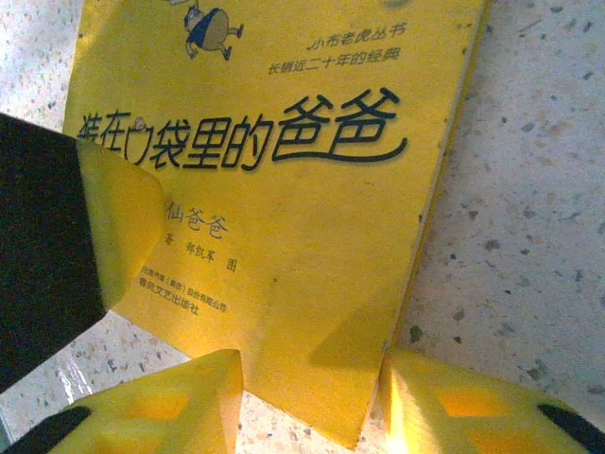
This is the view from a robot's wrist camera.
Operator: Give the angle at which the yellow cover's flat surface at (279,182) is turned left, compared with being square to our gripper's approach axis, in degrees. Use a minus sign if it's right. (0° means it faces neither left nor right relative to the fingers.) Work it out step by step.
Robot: Normal (right, down, forward): x=-0.47, y=-0.02, z=-0.88
Fingers: x=0.01, y=-0.43, z=0.90
Result: 30
